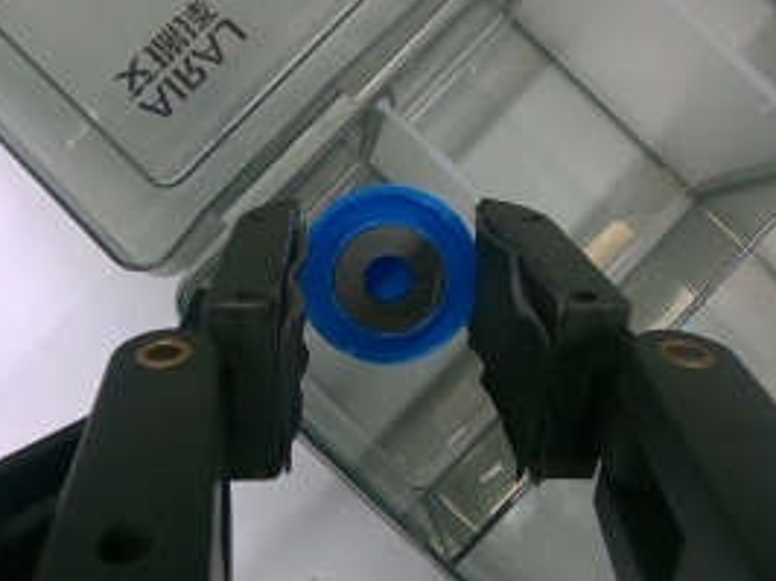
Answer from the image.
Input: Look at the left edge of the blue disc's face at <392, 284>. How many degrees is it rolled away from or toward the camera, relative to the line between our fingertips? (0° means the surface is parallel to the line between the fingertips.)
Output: 1° toward the camera
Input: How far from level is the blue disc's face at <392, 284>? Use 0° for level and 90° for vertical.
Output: 5°
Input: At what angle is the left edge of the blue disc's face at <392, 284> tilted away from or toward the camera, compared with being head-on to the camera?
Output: 5° toward the camera
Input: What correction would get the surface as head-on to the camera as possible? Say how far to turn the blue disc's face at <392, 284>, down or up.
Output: Turn it 4° up
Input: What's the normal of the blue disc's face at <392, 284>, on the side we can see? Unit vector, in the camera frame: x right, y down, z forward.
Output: x=0.09, y=0.07, z=-0.99
